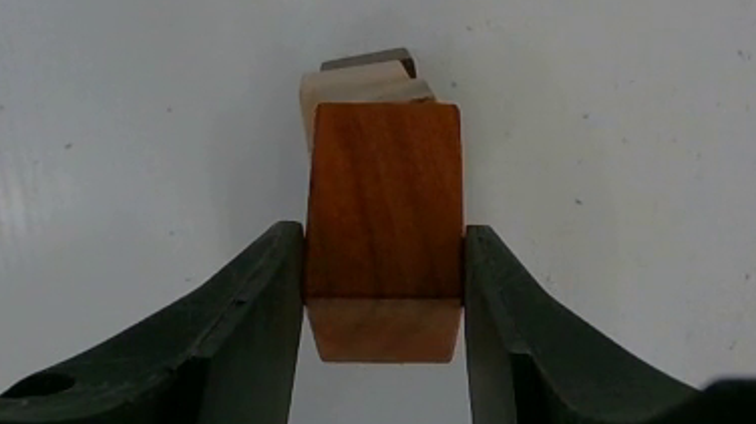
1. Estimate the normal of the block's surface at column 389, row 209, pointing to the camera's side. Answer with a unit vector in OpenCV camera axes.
[0.02, -0.39, -0.92]
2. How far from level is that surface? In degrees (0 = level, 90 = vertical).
42°.
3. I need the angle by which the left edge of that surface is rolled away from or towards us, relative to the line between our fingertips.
4° towards.
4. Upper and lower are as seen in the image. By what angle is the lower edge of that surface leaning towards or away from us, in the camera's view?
23° towards.
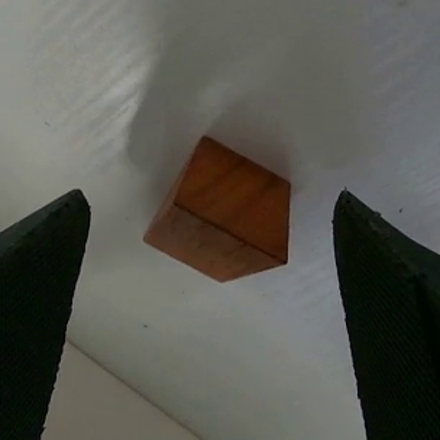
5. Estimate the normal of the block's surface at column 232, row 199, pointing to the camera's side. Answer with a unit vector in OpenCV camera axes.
[0.32, -0.49, -0.81]
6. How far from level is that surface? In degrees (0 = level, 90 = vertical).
66°.
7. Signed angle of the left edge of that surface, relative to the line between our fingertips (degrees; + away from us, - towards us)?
-20
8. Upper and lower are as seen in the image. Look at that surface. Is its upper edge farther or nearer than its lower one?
Farther.
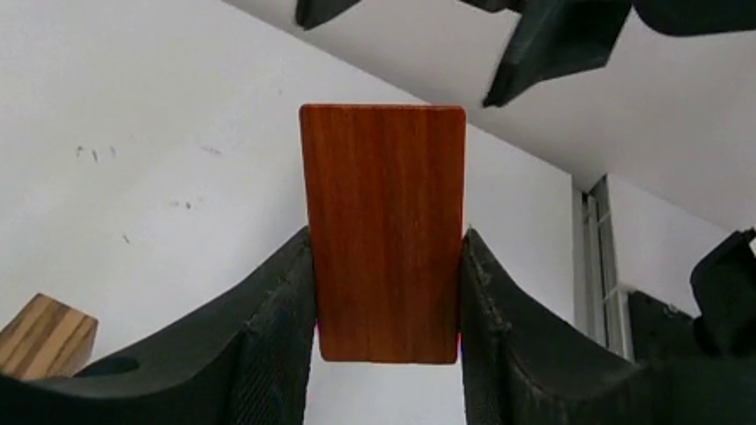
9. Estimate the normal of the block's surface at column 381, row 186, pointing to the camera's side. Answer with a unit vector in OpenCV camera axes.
[-0.07, 0.57, -0.82]
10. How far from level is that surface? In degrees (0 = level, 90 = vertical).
84°.
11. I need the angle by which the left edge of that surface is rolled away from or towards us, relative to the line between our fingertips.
1° away.
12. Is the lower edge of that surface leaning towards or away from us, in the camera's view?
Away.
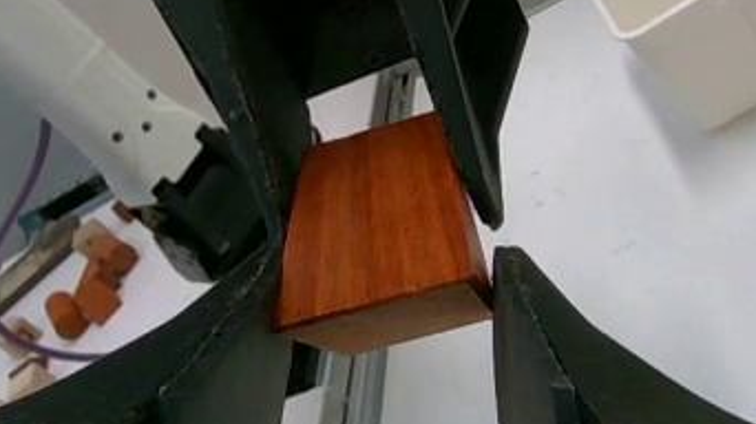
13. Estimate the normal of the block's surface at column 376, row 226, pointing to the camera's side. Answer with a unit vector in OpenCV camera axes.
[-0.24, -0.77, -0.58]
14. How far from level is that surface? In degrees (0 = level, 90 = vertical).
22°.
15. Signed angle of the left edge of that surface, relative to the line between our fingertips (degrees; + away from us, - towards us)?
12
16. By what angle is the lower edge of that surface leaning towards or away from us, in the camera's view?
52° towards.
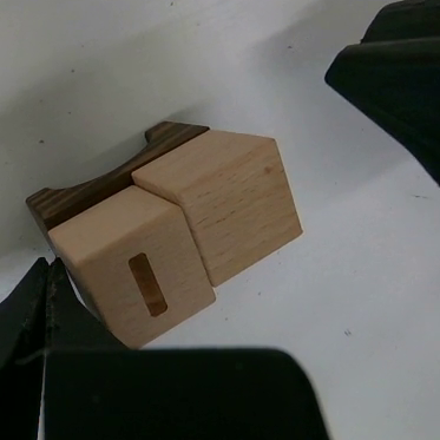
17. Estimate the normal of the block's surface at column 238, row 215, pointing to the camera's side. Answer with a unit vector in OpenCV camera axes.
[0.55, 0.23, -0.81]
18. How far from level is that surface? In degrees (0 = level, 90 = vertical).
1°.
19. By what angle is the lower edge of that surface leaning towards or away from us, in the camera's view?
16° away.
